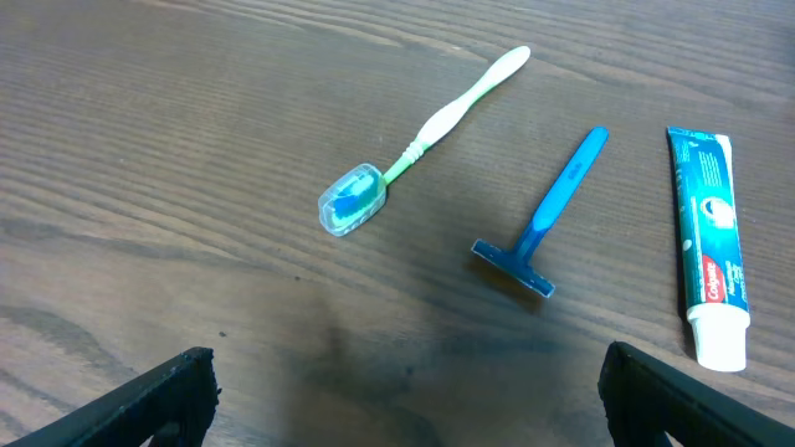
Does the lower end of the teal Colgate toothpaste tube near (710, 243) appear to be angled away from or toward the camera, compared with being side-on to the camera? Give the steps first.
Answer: Ends: lower (724, 371); upper (697, 121)
Axis, upper to lower (right, down, forward): [-0.32, 0.79, -0.52]
Result: toward
